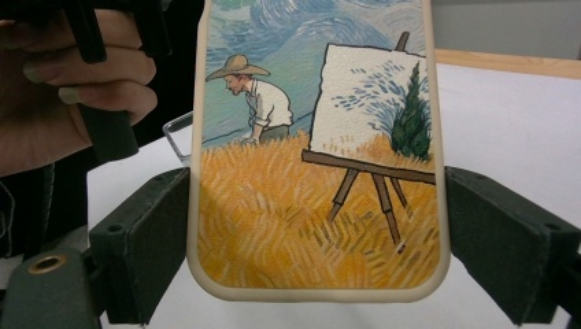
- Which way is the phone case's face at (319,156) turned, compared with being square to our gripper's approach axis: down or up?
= Up
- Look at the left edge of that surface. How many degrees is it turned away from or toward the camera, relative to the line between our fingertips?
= 0 deg
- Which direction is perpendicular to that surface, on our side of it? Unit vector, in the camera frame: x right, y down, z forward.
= x=0.01, y=-0.11, z=-0.99
